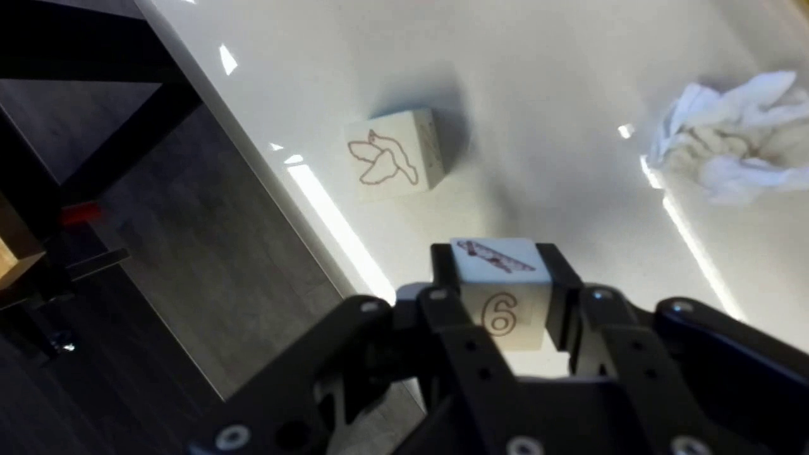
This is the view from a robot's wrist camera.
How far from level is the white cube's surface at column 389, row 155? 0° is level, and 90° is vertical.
1 degree
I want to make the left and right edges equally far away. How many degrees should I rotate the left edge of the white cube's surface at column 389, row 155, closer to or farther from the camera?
turn it closer to the camera by 16 degrees
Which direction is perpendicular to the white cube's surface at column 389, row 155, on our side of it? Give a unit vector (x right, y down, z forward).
(-0.24, 0.28, -0.93)
